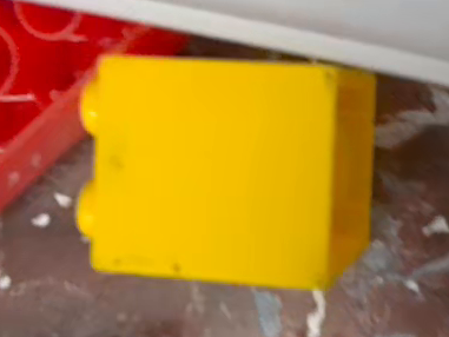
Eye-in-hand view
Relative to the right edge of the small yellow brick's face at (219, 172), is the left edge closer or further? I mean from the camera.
Further
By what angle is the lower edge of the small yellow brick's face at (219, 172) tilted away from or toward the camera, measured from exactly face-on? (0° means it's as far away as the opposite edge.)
6 degrees away from the camera
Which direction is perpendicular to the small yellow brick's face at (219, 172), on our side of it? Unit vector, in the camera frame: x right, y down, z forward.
[-0.37, 0.09, -0.93]
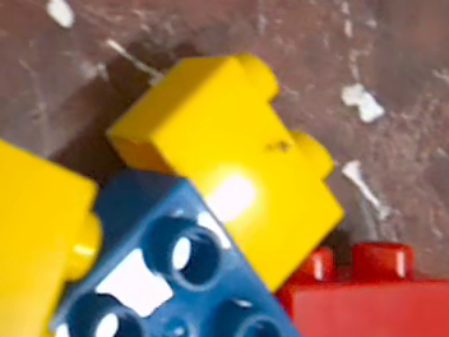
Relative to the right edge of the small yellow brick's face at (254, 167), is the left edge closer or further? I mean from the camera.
Closer
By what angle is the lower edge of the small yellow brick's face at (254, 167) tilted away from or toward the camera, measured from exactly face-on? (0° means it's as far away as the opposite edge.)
5 degrees away from the camera
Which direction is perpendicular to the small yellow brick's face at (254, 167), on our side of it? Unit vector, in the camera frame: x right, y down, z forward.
[0.57, 0.07, -0.82]
